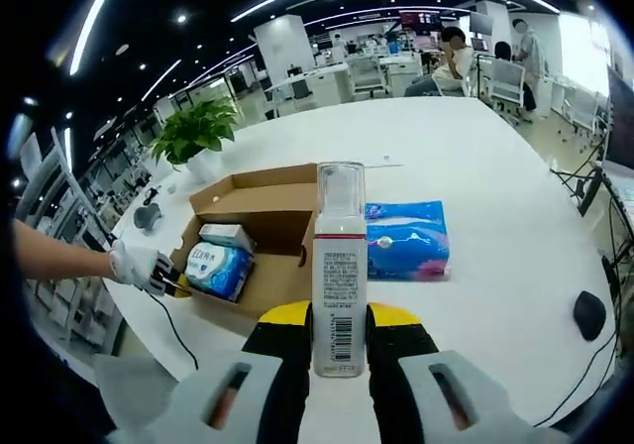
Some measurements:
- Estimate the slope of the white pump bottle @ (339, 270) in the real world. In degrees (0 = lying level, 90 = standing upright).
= 32°
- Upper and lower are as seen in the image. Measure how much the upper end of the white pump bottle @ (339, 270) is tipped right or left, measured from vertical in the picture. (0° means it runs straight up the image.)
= right by 3°
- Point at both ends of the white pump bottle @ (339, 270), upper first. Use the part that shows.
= (345, 162) and (333, 377)
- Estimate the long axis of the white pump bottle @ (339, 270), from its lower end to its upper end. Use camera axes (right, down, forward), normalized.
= [0.07, -0.99, 0.15]
